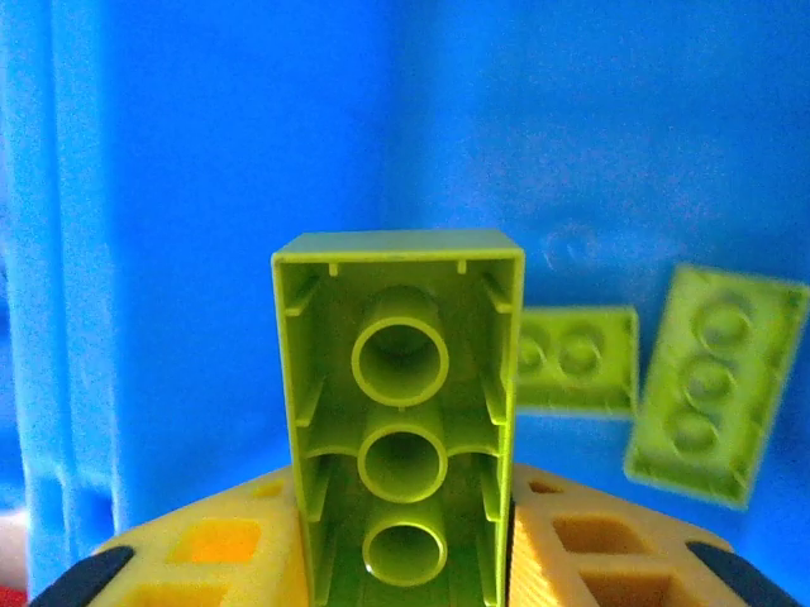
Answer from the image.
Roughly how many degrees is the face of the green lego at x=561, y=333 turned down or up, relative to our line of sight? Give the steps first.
Normal (right, down, forward): (-0.27, 0.19, -0.94)
Result: Down by 14°
